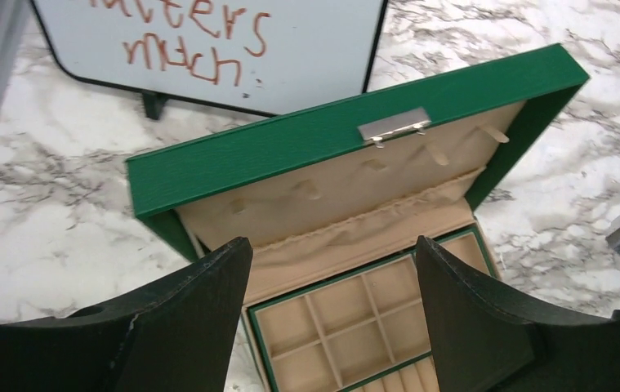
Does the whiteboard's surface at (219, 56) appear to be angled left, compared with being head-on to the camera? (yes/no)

yes

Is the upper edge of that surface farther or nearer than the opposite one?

nearer

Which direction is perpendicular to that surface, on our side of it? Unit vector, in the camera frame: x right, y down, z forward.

(-0.14, 0.68, -0.72)

